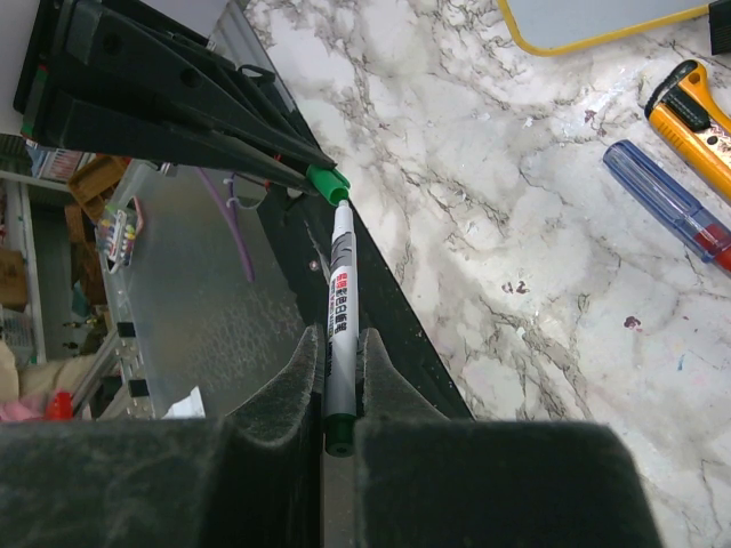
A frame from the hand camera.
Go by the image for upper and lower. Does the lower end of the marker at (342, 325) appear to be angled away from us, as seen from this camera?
Nope
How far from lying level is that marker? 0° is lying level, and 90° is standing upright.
33 degrees
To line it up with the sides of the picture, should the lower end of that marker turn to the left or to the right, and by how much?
Turn it right by 1 degree
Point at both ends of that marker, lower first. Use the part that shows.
(340, 457) and (345, 201)
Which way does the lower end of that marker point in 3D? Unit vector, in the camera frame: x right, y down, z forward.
[0.03, 0.56, -0.83]
